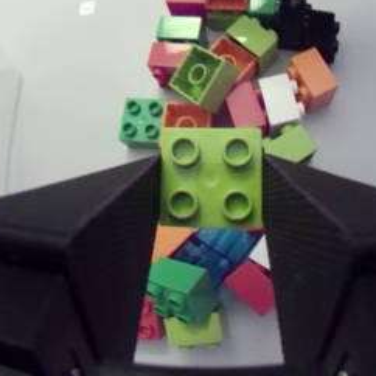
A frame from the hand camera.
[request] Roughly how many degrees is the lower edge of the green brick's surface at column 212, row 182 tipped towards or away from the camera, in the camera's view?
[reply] away by 2°
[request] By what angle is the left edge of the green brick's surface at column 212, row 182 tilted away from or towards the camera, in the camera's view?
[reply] away by 2°
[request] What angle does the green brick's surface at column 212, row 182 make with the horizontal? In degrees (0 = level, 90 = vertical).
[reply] 12°
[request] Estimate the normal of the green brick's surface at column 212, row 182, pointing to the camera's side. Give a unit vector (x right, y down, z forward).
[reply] (-0.10, 0.05, -0.99)
